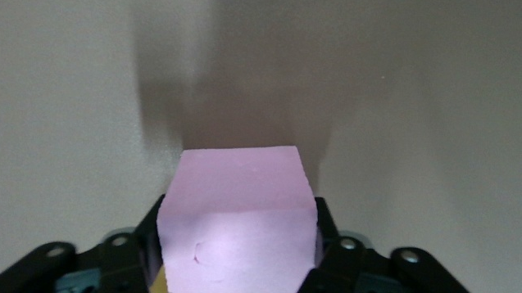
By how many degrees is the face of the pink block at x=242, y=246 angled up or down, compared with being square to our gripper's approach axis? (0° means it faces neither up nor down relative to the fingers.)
11° down.
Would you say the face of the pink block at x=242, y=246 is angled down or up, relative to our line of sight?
Down.
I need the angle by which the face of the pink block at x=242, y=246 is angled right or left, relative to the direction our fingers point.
4° right.
